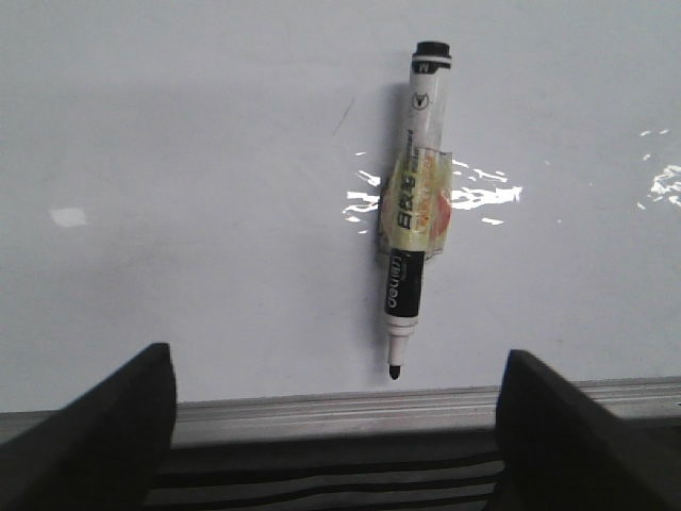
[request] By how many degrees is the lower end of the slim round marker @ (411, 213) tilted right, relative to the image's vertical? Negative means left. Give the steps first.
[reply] Ends: lower (393, 378); upper (431, 41)
Result: -6
